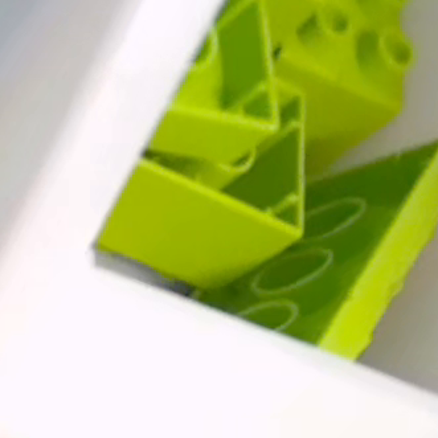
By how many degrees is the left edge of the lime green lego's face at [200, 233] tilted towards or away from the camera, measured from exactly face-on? towards by 6 deg
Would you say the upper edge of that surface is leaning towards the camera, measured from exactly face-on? yes
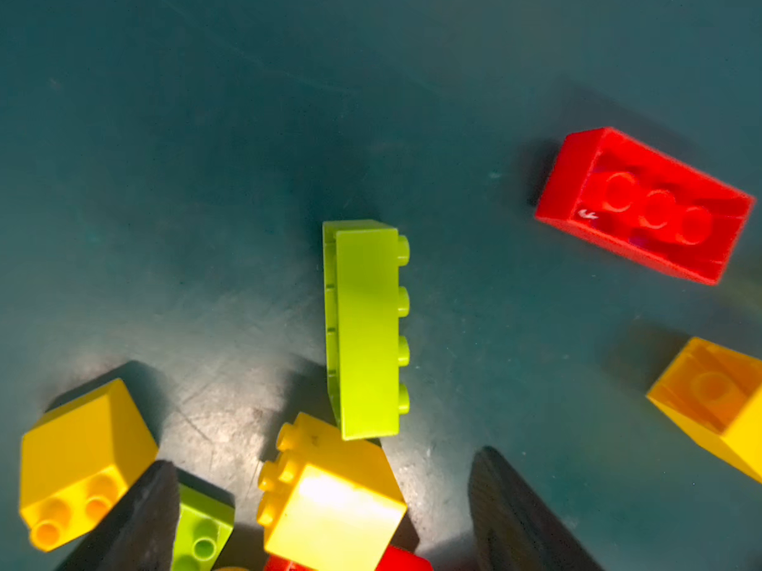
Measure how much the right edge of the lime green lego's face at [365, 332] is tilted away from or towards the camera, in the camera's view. away by 12 deg
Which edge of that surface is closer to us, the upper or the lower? upper
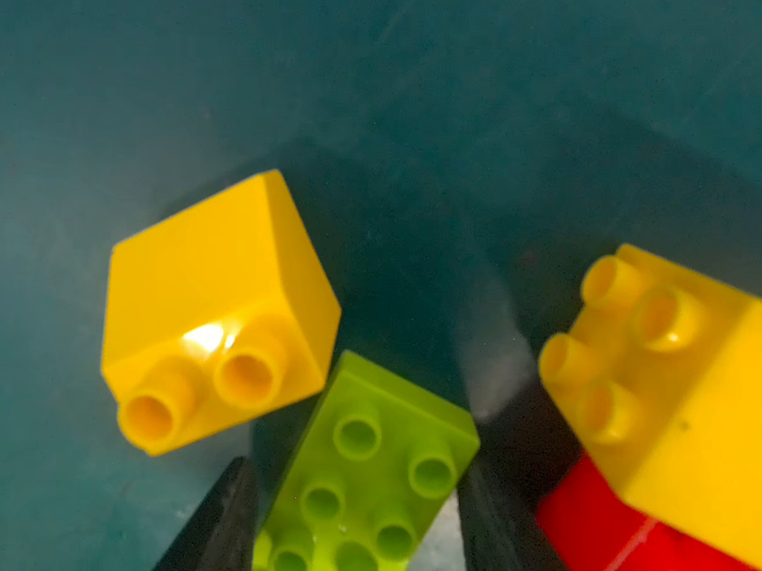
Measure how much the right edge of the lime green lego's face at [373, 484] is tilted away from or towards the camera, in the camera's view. 0 deg
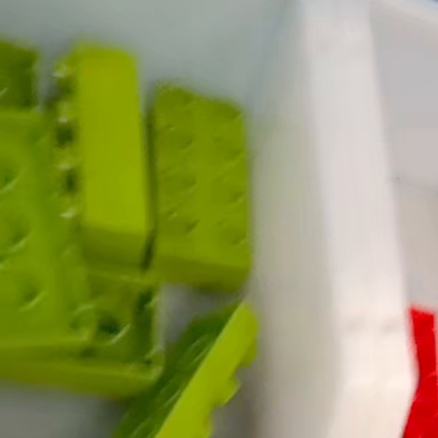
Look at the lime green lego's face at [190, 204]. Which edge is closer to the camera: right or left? left
